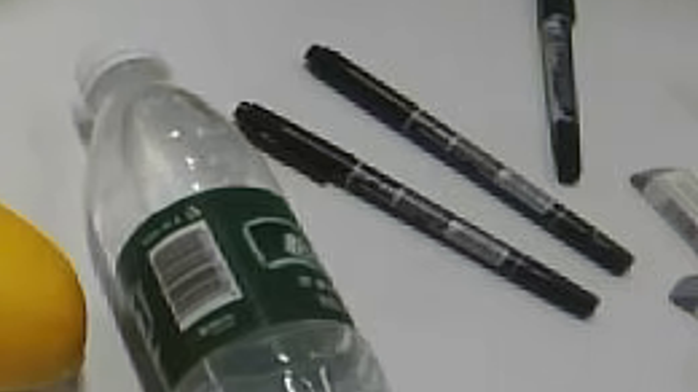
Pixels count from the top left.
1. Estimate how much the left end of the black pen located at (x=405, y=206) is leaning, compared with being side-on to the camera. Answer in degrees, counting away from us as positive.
4
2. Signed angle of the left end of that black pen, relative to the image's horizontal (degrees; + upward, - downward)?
29
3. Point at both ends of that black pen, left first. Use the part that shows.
(x=234, y=112) and (x=594, y=309)
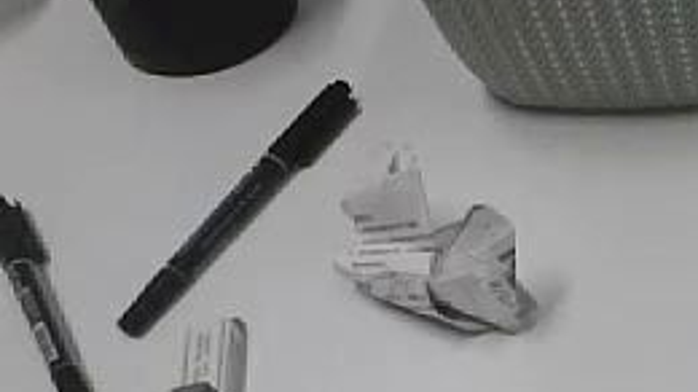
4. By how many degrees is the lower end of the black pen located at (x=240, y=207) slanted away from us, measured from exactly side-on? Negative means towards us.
-27
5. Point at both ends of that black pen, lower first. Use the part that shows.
(x=123, y=331) and (x=353, y=89)
